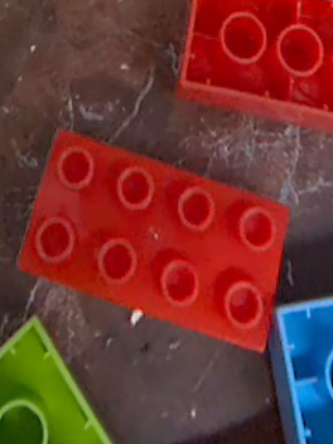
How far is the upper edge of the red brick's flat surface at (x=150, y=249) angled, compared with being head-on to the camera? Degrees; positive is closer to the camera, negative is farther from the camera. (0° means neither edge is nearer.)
-4
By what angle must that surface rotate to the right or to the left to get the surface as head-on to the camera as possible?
Turn it 5 degrees left
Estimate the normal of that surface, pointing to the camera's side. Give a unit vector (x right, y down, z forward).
[0.11, -0.09, -0.99]
